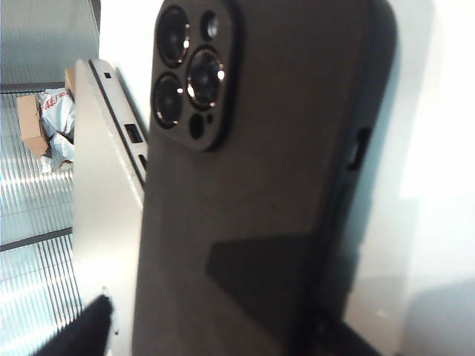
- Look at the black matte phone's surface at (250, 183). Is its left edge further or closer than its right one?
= Further
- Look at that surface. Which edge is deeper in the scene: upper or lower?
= Lower
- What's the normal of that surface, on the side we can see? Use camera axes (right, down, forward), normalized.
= (-0.72, 0.13, -0.68)
